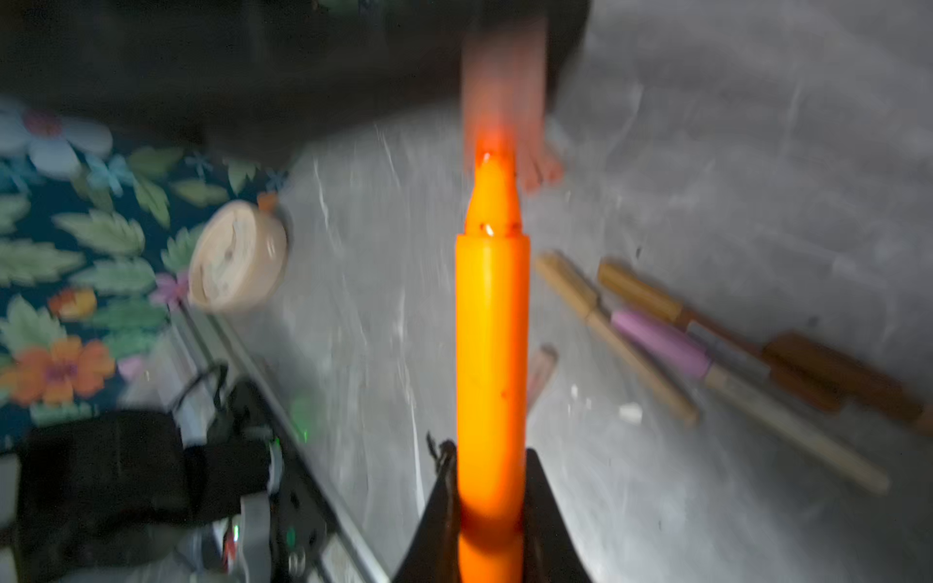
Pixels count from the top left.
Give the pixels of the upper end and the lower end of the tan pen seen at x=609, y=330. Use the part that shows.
x=539, y=253 and x=694, y=424
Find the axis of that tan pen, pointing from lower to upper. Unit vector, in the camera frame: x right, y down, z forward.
x=-0.54, y=-0.71, z=0.45
